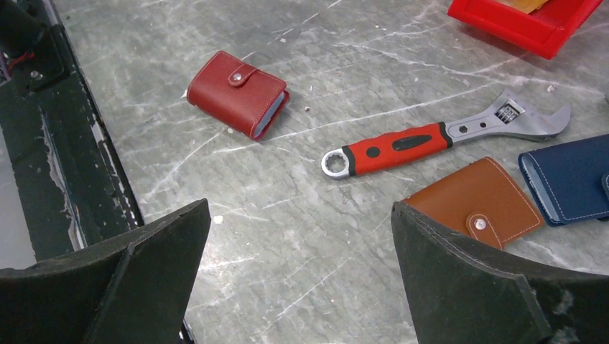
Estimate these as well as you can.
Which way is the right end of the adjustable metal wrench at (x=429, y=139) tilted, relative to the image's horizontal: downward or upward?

Upward

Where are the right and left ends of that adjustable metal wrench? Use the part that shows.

(x=568, y=99) and (x=322, y=170)

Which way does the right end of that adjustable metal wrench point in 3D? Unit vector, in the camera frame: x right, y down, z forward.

(0.96, -0.28, -0.04)

